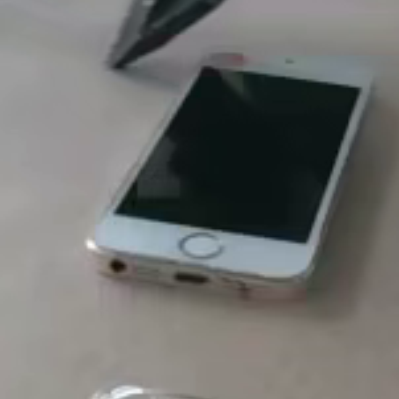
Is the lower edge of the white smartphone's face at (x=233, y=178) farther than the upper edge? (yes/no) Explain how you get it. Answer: Normal (right, down, forward): (-0.05, -0.84, -0.53)
Result: No
